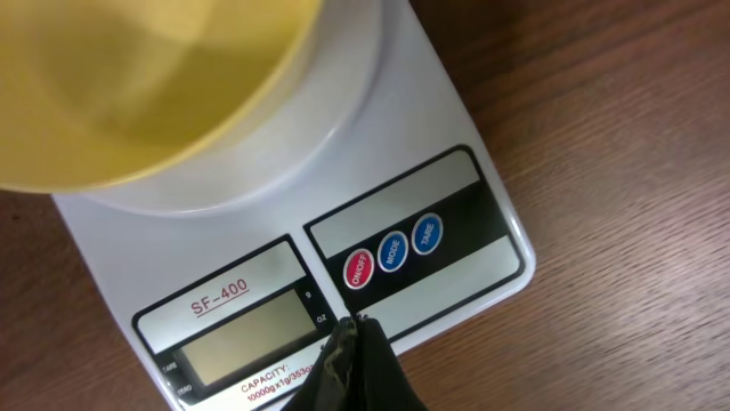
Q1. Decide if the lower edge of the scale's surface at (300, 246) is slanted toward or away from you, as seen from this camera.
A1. away

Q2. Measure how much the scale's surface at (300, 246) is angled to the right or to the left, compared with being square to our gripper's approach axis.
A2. 2° right

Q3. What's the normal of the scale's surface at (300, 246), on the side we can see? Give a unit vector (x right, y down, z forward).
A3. (0.03, 0.08, -1.00)

